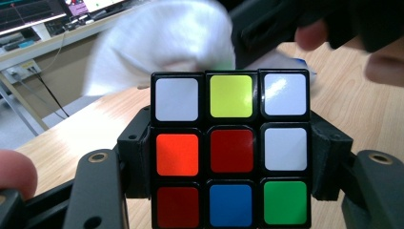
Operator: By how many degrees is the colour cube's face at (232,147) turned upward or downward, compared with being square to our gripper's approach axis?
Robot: 19° upward
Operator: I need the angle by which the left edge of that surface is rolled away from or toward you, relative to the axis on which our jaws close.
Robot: 2° away from me
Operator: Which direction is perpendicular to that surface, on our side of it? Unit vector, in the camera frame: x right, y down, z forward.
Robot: [-0.04, -0.03, -1.00]
